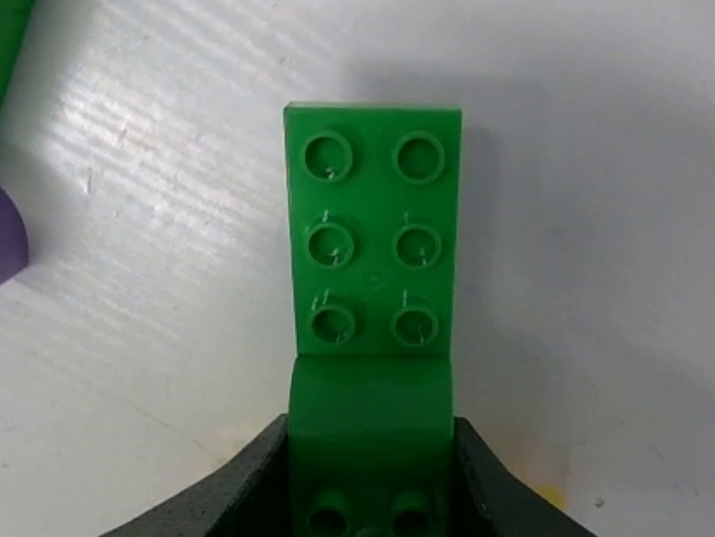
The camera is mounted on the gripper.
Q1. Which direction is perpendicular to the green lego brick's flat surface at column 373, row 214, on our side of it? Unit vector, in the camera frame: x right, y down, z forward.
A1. x=-0.03, y=0.31, z=-0.95

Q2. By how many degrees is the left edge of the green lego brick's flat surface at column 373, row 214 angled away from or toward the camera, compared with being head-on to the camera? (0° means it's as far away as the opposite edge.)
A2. away from the camera by 1 degree

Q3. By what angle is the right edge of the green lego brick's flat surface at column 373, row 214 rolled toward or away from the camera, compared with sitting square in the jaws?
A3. away from the camera by 2 degrees

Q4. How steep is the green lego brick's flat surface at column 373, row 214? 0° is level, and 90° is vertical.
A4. 3 degrees

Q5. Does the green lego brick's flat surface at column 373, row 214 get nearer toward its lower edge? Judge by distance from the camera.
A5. no

